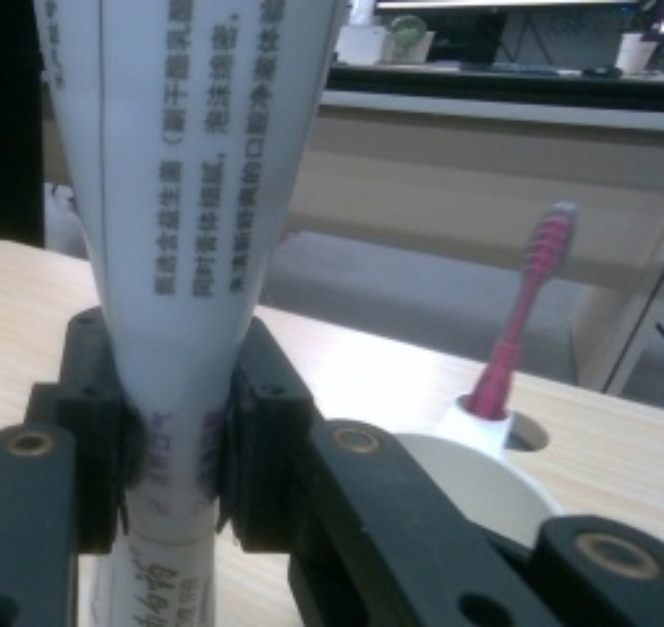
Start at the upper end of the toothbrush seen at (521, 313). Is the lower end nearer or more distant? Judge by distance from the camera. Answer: more distant
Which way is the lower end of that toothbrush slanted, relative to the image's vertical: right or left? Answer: left
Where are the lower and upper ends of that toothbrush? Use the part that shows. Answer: (480, 418) and (565, 201)
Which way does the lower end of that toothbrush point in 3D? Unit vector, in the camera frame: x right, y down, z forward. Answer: [-0.19, 0.89, 0.41]
